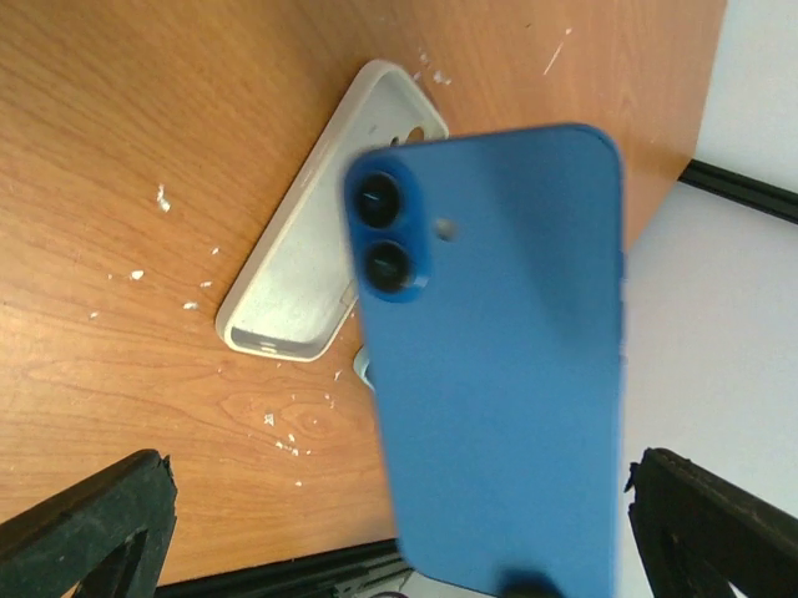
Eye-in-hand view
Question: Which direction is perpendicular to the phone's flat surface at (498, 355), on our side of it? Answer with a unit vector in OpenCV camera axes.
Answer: [-0.38, 0.38, -0.84]

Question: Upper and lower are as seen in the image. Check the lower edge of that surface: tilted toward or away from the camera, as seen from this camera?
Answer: away

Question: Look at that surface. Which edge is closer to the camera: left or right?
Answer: right

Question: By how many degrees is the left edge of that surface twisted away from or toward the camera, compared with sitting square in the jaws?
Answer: away by 22°

